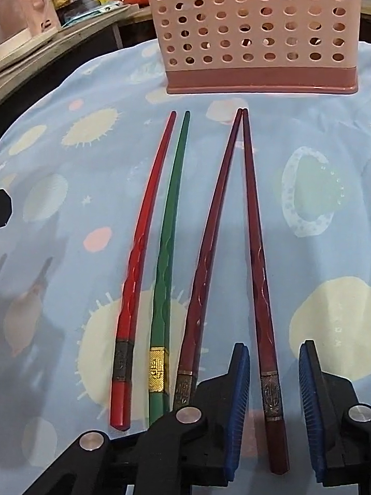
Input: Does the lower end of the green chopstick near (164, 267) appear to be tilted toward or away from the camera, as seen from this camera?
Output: Toward
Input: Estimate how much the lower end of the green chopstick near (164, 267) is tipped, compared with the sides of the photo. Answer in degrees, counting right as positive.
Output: -5
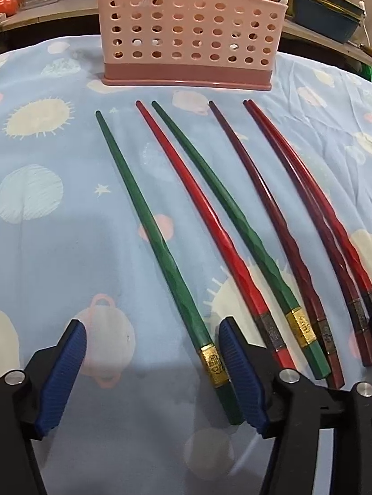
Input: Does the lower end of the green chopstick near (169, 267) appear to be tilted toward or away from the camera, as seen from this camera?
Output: Toward
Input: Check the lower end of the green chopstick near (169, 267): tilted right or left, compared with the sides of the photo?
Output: Right
